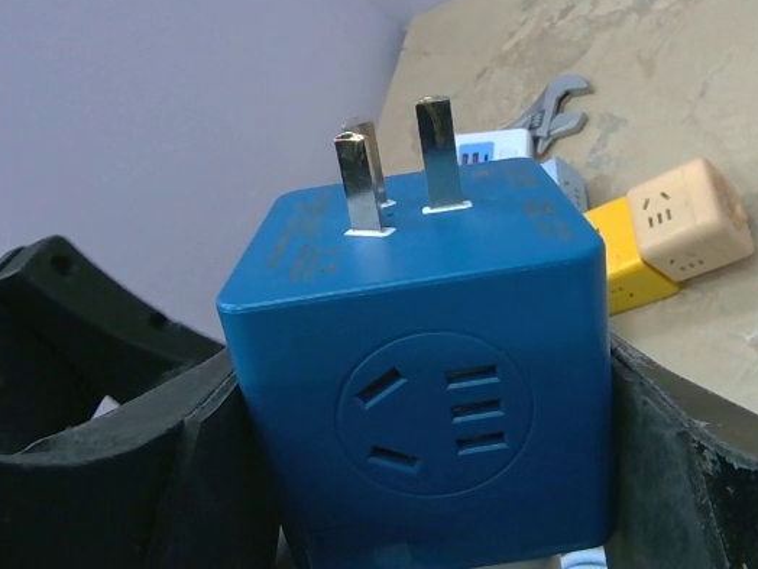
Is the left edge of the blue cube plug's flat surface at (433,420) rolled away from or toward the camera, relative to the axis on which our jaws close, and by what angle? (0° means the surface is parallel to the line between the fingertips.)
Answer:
4° toward
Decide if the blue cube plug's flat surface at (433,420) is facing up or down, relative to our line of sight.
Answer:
down
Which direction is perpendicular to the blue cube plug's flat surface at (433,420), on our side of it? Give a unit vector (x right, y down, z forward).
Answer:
[-0.03, 0.40, -0.92]
